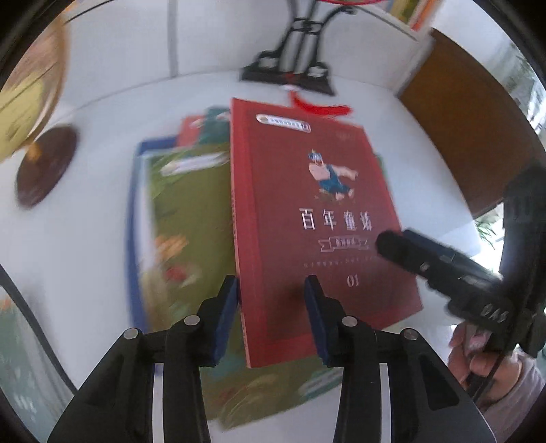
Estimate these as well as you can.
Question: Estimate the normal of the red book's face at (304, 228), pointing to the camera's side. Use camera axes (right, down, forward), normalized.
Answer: x=0.31, y=-0.39, z=-0.87

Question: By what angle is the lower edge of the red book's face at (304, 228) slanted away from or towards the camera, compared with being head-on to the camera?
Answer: 23 degrees towards

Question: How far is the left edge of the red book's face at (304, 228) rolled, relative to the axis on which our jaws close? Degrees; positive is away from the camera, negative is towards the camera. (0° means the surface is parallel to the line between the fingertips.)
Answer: -17

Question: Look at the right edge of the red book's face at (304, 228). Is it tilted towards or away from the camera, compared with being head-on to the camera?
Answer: Away

